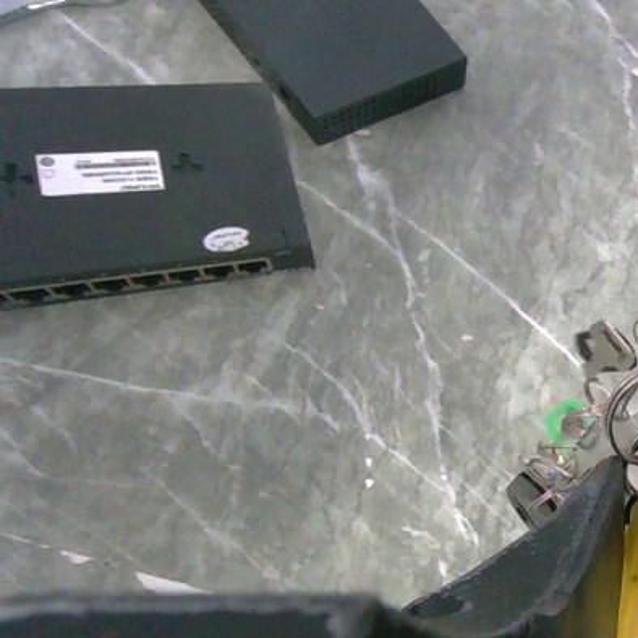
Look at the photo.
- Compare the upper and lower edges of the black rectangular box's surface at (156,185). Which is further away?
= The upper edge.
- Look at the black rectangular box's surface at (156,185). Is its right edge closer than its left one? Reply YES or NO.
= YES
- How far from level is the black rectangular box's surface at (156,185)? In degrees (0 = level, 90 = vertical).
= 1°.
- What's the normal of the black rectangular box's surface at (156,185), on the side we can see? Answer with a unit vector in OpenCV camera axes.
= x=-0.08, y=-0.40, z=-0.91
